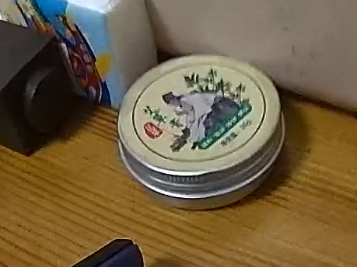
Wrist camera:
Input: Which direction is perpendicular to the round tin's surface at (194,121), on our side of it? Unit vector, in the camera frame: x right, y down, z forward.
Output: [-0.15, -0.65, -0.75]
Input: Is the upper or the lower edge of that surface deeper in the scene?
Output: upper
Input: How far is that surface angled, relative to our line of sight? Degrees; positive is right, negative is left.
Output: -10
